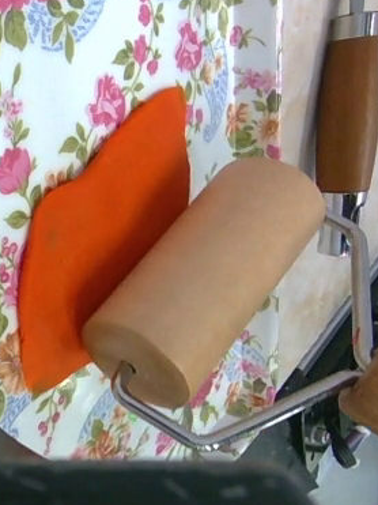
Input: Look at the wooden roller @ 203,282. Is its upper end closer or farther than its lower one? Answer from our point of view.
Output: Farther.
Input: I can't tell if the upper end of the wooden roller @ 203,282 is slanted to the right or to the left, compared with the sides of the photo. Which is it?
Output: Right.
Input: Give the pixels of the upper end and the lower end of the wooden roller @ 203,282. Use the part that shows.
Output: 294,167 and 120,385
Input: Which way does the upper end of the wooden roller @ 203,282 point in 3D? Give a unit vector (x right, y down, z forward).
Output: [0.52, -0.70, 0.49]
